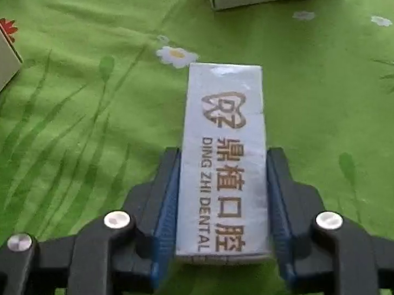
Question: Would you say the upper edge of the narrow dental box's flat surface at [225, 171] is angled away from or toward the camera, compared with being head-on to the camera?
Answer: away

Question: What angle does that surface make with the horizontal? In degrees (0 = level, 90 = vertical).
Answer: 1 degree

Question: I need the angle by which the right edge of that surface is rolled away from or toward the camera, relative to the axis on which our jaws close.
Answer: 0 degrees

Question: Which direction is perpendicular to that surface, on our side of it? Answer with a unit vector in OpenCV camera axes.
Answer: x=-0.05, y=-0.46, z=-0.89

